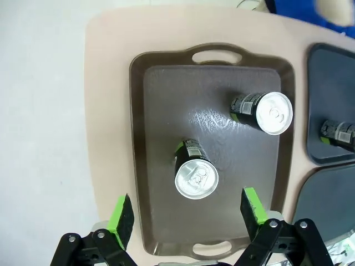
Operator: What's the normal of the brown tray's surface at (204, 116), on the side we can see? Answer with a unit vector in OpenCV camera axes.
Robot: (0.02, 0.18, -0.98)
